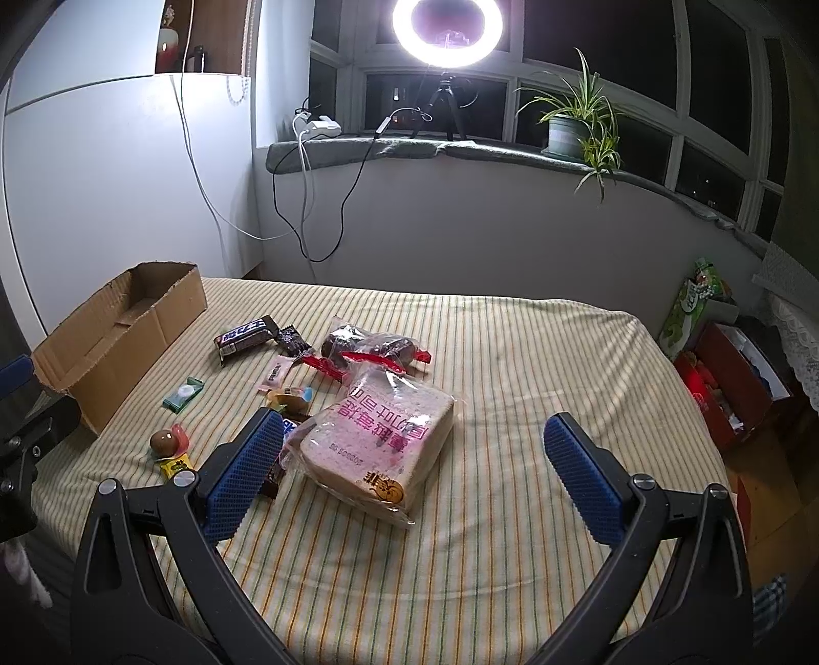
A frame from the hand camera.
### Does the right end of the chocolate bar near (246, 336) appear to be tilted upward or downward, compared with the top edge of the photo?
Up.

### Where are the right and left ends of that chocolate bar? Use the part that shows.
(277, 324) and (216, 349)

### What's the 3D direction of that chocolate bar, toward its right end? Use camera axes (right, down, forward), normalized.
[0.73, -0.37, 0.57]

